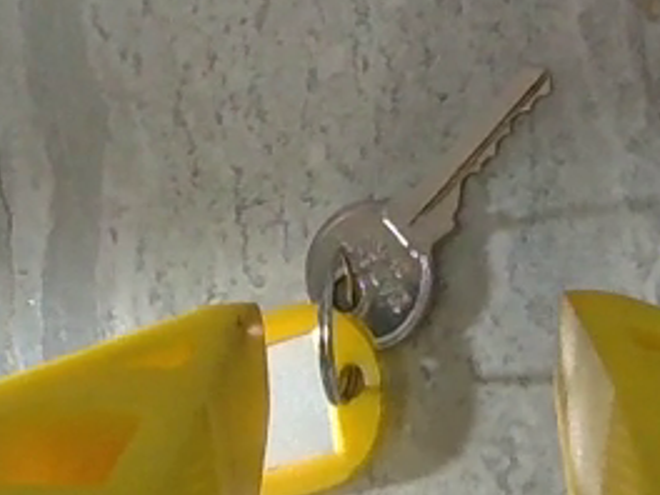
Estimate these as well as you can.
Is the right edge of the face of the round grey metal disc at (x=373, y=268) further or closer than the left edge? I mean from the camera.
Closer

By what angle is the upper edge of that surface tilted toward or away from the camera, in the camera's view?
8° away

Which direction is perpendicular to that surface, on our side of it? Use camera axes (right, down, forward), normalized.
(-0.45, -0.14, -0.88)

